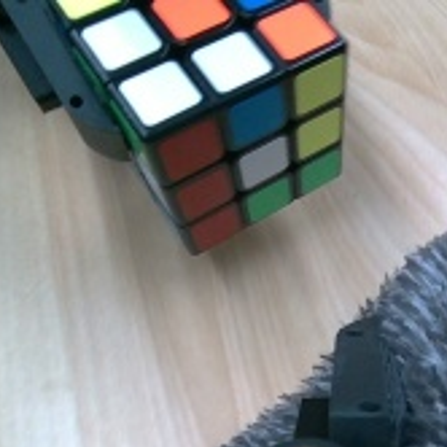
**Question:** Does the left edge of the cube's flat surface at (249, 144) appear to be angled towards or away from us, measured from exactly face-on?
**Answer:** Towards

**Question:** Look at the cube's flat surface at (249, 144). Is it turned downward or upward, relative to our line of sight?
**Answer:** Down

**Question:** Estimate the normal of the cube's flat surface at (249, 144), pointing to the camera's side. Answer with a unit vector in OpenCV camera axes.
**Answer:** x=0.49, y=0.66, z=-0.56

